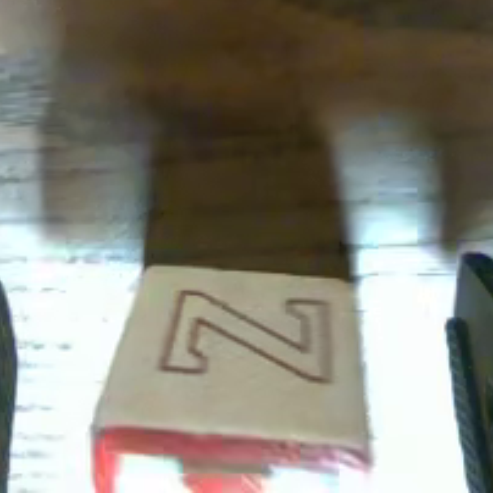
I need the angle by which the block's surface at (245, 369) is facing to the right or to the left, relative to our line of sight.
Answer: 0 degrees
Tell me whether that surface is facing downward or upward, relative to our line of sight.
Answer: upward
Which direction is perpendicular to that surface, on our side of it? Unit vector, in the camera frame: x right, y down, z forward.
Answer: [0.00, -0.80, -0.60]
